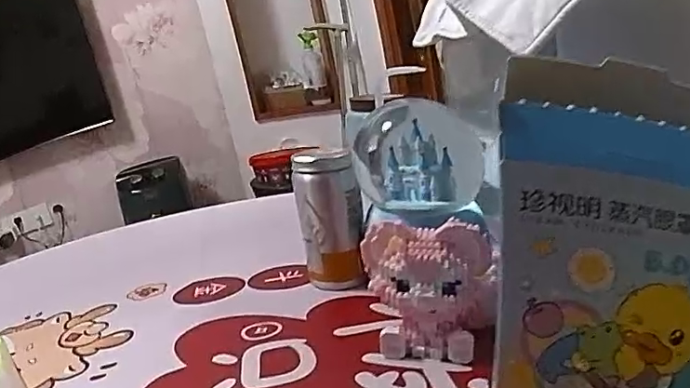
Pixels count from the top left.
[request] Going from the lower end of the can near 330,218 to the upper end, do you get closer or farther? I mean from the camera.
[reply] closer
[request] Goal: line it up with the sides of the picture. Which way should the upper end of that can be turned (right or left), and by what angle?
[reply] turn it 5 degrees right
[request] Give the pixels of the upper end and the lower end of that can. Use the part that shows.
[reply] 323,149 and 335,289
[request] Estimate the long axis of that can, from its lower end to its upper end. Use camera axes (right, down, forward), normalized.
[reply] (-0.05, -0.98, -0.18)
